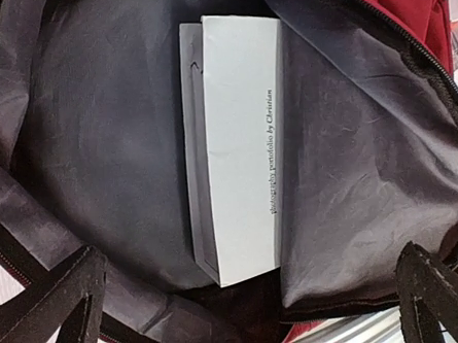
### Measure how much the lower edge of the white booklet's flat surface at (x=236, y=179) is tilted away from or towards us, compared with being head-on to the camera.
14 degrees away from us

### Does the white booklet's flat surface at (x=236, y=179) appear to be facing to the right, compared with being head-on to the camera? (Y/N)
Y

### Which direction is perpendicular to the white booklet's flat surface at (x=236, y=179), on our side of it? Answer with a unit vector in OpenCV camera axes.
(0.45, 0.19, -0.87)

